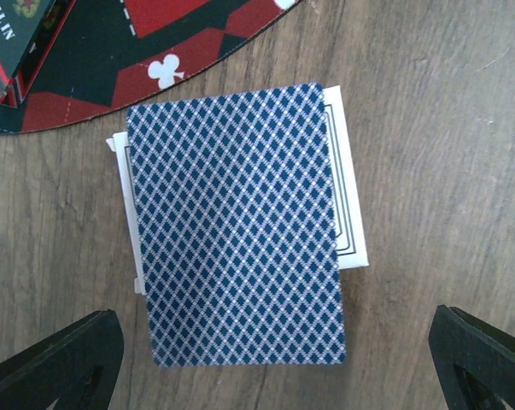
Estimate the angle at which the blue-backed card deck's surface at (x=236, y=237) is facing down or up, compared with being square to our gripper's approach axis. Up by 22°.
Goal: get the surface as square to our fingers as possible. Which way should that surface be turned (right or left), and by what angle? Turn it right by 7°.
